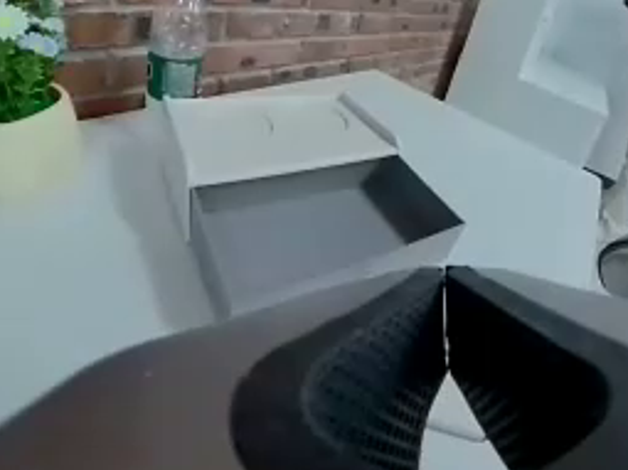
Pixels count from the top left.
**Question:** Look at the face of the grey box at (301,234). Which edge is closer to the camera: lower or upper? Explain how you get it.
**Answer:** Normal (right, down, forward): x=0.18, y=-0.68, z=-0.71
Result: The lower edge.

